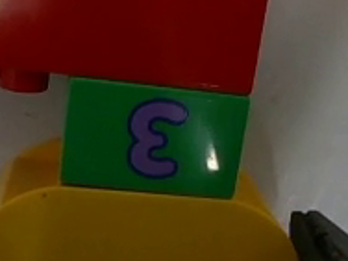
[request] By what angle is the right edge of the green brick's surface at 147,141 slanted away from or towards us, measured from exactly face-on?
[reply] 5 deg away
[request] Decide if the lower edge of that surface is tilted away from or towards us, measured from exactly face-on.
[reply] away
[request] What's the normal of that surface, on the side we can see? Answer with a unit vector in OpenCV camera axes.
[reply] [0.12, 0.15, -0.98]
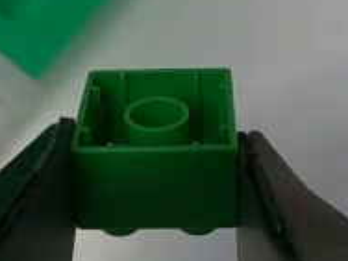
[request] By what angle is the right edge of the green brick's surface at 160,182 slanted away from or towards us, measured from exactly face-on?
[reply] 3 deg towards
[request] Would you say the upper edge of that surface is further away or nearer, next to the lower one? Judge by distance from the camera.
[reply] nearer
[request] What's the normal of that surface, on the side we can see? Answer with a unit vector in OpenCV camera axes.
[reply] [-0.02, 0.53, -0.85]
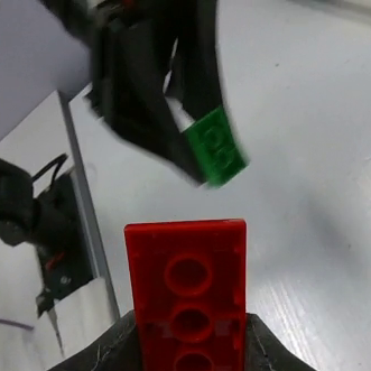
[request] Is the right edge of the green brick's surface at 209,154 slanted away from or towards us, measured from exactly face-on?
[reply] away
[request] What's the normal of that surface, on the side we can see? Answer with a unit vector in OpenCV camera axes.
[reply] [0.48, 0.08, -0.87]
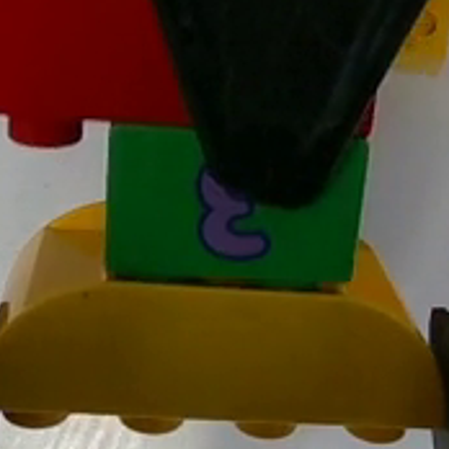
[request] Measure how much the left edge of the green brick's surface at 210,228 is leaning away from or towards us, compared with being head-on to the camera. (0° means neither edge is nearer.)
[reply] 1 deg towards
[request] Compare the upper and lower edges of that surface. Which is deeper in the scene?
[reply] lower
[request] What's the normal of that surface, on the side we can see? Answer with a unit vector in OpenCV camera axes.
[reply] [0.03, 0.31, -0.95]
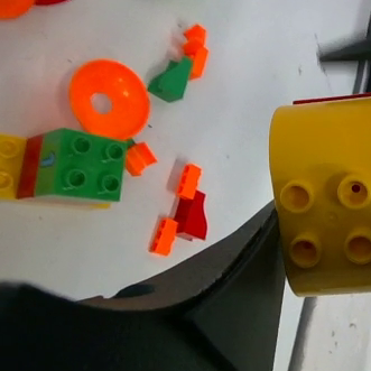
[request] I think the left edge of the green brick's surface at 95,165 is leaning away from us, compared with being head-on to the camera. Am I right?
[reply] no
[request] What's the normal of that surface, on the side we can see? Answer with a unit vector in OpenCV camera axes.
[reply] [0.54, -0.05, -0.84]
